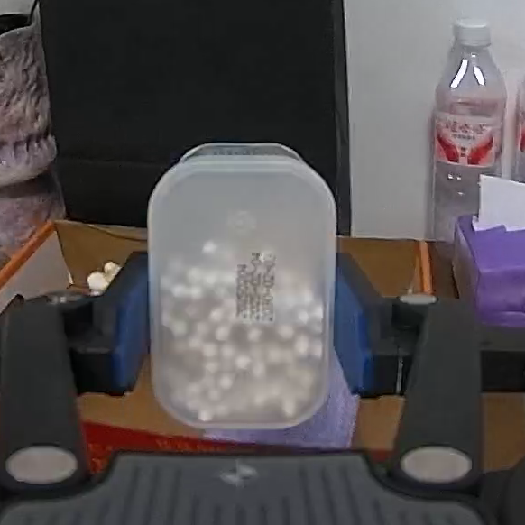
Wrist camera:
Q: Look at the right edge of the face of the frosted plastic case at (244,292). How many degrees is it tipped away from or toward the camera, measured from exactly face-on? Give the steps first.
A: Normal (right, down, forward): [0.07, 0.15, -0.99]
Result: away by 2°
